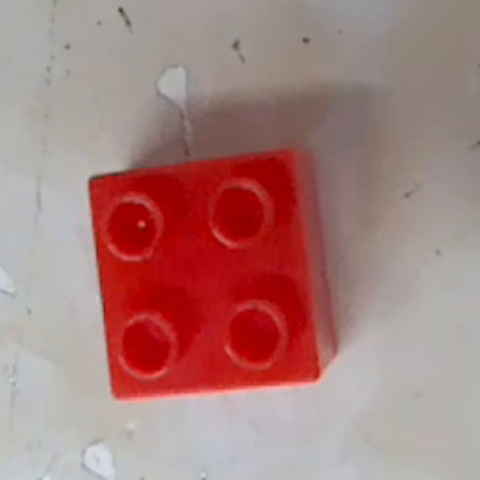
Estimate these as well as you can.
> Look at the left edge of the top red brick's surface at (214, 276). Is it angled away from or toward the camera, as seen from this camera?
Away
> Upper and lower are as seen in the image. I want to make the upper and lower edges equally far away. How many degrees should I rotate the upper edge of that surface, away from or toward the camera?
Turn it 6° away from the camera
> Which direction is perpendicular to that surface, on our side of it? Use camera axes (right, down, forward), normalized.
(-0.21, 0.07, -0.97)
